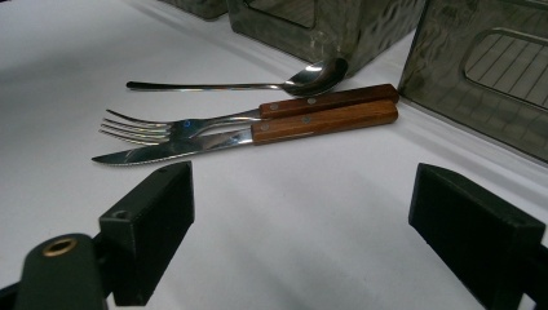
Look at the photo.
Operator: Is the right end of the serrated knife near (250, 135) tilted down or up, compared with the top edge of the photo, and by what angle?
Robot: 10° up
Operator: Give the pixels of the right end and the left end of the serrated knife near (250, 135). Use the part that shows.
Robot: (397, 109) and (93, 164)
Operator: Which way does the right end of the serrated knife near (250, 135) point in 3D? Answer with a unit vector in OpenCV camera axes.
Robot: (0.98, -0.18, 0.00)
